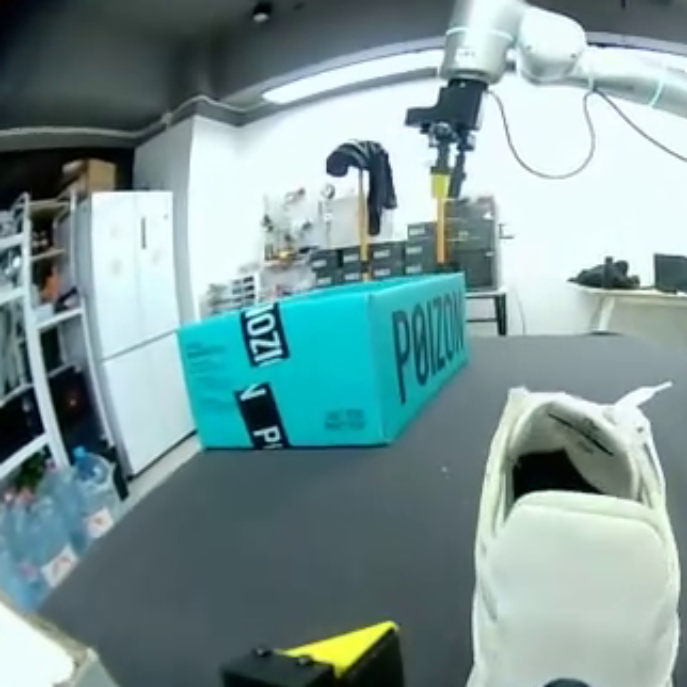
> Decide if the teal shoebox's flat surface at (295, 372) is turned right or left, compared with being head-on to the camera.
left
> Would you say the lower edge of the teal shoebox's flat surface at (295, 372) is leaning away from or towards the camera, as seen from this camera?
away from the camera
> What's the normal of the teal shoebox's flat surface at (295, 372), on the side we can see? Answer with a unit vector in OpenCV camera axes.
[-0.44, 0.21, -0.87]
